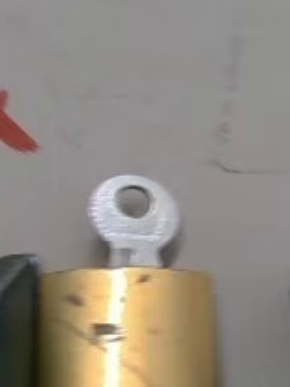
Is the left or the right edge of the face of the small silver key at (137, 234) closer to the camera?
the left edge
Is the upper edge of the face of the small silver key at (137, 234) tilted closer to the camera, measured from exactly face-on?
no
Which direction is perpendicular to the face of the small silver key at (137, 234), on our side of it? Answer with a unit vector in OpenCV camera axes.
(0.16, -0.56, -0.82)
